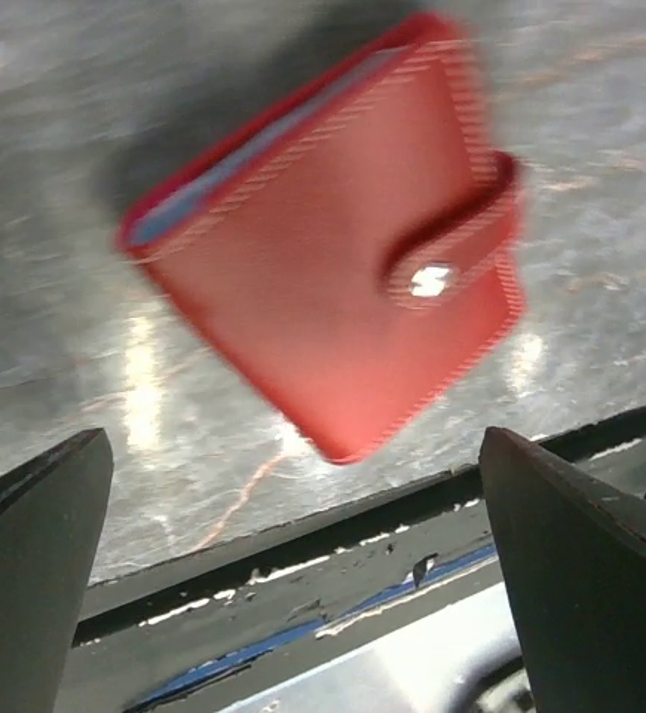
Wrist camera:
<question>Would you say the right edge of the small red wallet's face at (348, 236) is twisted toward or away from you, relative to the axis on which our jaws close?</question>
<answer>away</answer>
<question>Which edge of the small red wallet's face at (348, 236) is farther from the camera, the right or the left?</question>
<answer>right</answer>
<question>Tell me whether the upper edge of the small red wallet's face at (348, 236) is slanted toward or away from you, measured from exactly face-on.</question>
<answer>toward</answer>
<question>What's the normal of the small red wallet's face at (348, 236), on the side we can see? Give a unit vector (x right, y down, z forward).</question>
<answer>(0.43, 0.63, -0.64)</answer>
